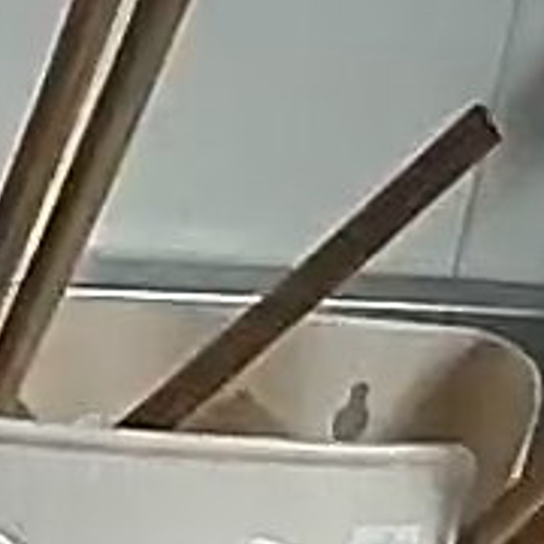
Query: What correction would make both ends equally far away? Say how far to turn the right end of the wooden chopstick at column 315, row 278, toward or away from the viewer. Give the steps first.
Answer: Ends: right column 493, row 115; left column 133, row 438
Axis, left to right (right, down, forward): (0.73, -0.64, -0.25)
Result: Turn it away from the viewer by 14°.
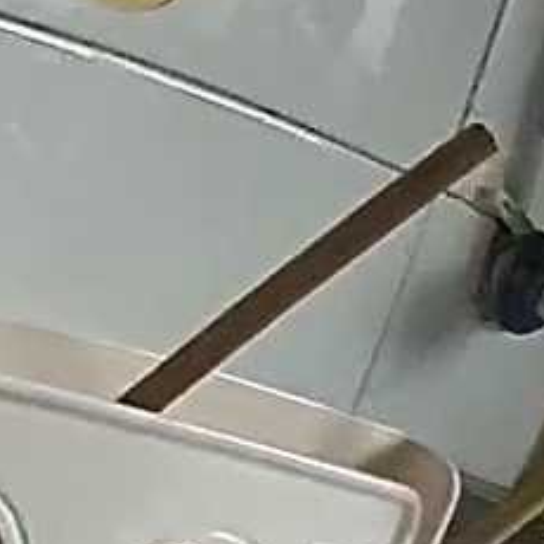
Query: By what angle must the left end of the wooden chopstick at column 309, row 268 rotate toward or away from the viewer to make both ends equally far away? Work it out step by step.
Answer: Ends: left column 127, row 412; right column 493, row 133
Axis, right to left (right, down, forward): (-0.77, 0.64, -0.01)
Result: Turn it away from the viewer by 2°.
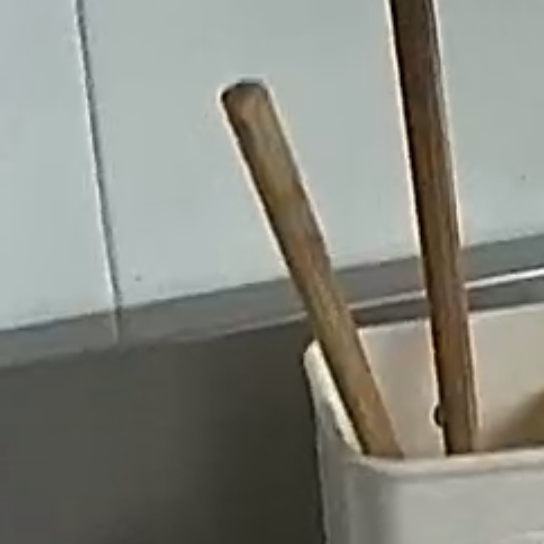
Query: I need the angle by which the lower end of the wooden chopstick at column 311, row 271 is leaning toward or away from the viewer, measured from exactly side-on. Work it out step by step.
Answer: Ends: lower column 384, row 461; upper column 238, row 81
Axis, upper to lower (right, down, forward): (0.28, 0.66, 0.70)
Result: Away by 46°.
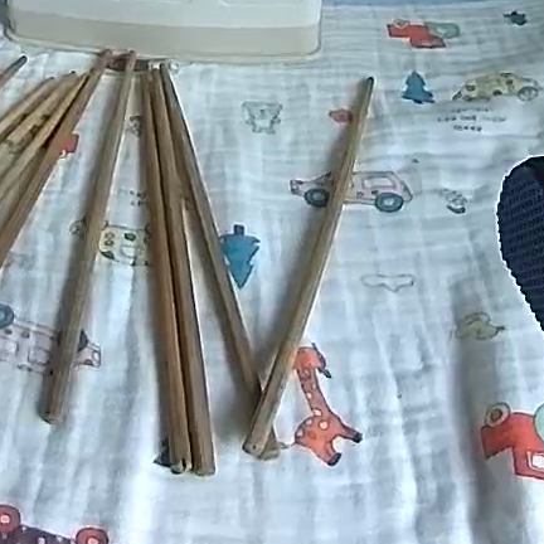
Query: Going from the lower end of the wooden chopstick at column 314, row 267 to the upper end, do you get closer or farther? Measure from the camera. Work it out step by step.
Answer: Ends: upper column 370, row 76; lower column 249, row 453
Axis, lower to upper (right, down, forward): (0.26, -0.72, 0.64)
Result: Farther.
